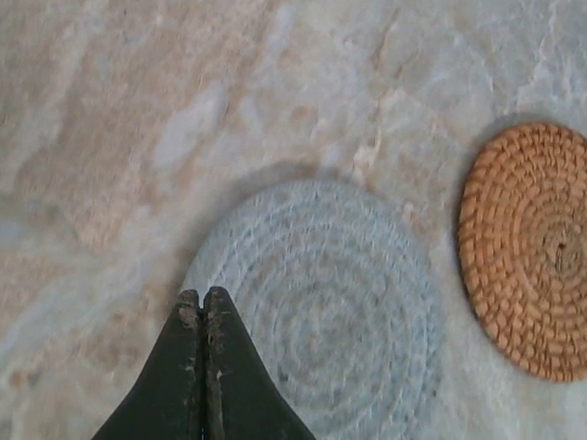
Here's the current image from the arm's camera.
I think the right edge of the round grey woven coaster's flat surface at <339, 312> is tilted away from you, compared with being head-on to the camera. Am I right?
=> Yep
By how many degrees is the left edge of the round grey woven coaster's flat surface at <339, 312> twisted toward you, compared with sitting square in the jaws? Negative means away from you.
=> 20
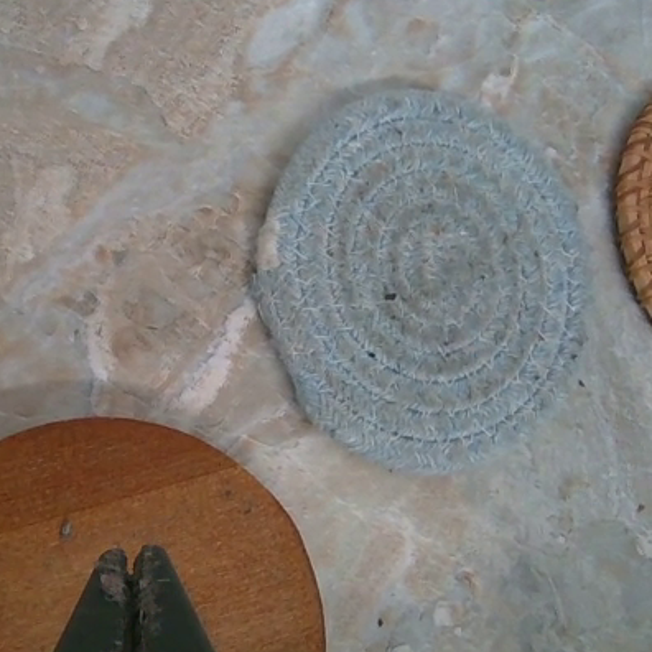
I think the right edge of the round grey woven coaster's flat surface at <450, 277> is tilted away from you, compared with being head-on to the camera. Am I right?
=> Yep
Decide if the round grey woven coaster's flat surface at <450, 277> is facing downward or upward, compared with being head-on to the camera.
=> Upward
